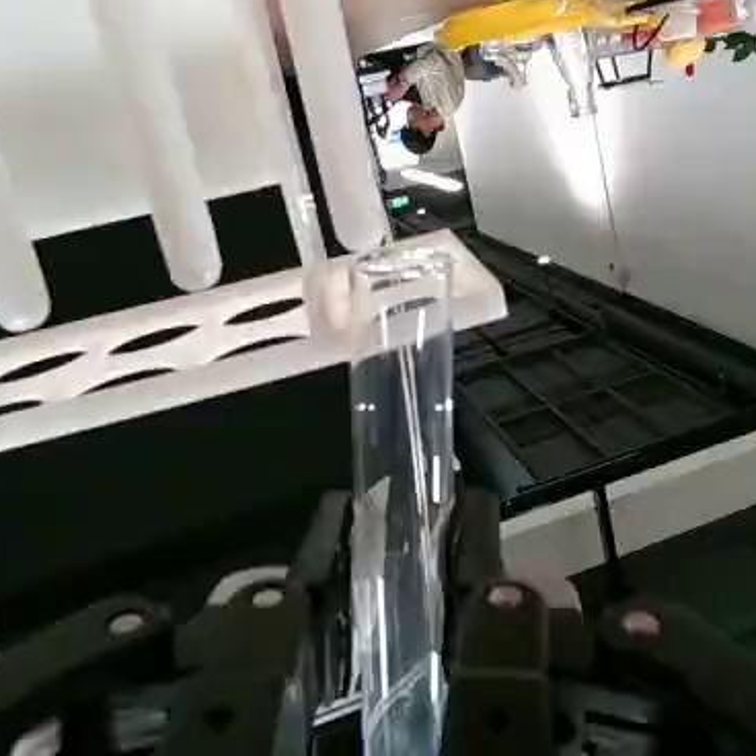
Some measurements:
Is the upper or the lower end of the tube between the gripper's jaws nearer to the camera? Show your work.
Ends: upper (410, 247); lower (393, 754)
Axis, lower to upper (right, down, forward): x=0.03, y=-0.98, z=-0.18
Result: The upper end.

